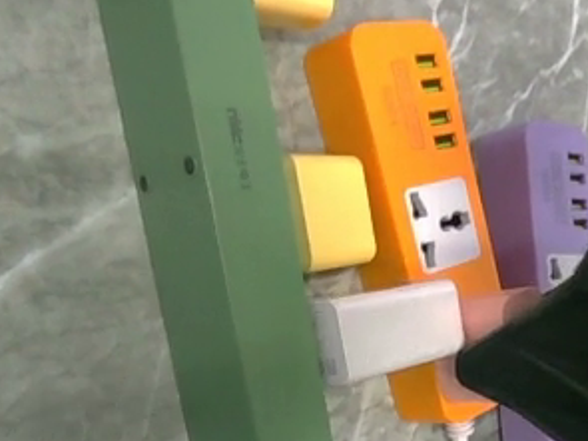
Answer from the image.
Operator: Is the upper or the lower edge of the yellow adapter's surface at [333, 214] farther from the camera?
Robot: Upper.
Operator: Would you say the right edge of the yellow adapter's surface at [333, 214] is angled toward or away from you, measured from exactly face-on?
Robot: Away.
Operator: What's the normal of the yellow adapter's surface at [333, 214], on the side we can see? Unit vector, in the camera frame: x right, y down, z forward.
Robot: (0.55, -0.16, -0.82)
